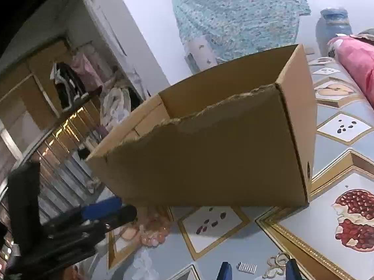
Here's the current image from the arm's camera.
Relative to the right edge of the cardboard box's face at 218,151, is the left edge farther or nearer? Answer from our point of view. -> Farther
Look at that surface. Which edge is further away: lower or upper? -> The lower edge
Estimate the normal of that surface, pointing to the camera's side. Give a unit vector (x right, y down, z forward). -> [-0.43, 0.61, -0.66]
